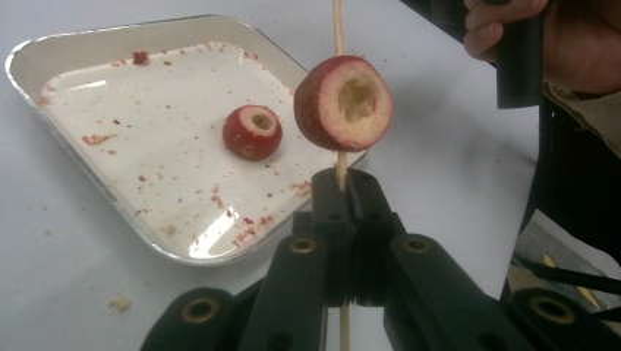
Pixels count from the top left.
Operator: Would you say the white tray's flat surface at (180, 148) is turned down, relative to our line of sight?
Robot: nope
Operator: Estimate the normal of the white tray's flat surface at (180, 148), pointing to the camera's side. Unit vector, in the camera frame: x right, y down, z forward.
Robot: [0.36, -0.58, -0.73]
